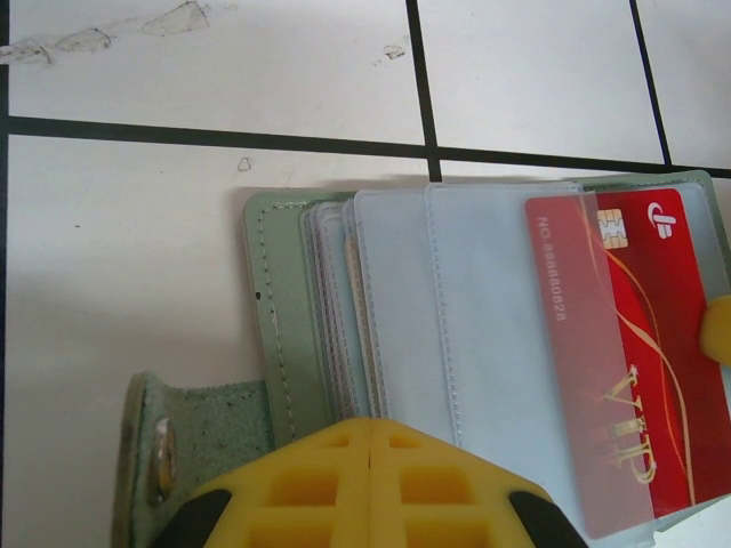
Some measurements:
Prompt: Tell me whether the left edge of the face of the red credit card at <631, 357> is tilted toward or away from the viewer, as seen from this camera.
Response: Toward the viewer.

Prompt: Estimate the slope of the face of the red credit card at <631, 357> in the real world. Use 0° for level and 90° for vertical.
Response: 5°.

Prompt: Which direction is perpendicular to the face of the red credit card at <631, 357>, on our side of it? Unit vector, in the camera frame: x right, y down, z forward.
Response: x=0.29, y=-0.15, z=-0.94

